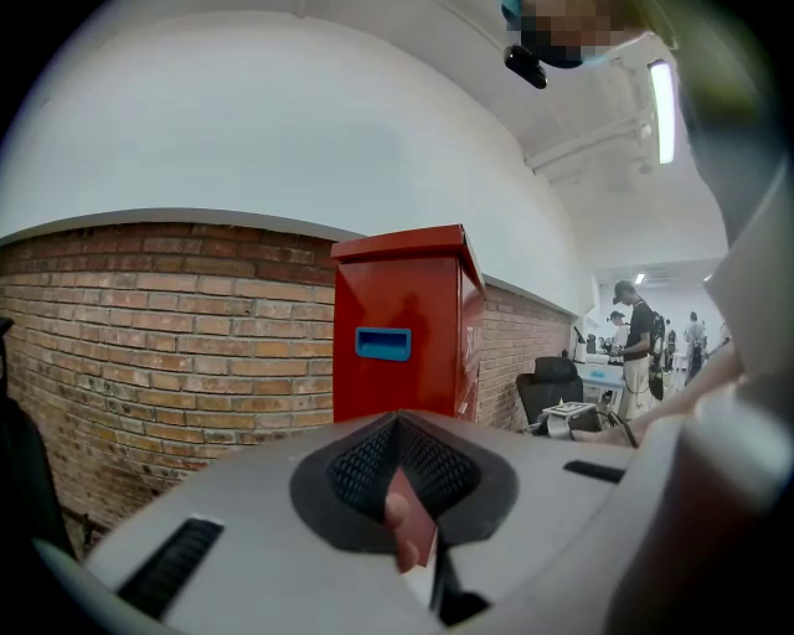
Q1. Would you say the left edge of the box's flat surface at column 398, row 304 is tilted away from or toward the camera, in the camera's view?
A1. Away.

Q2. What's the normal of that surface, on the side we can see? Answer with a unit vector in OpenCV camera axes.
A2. (-0.47, -0.05, -0.88)

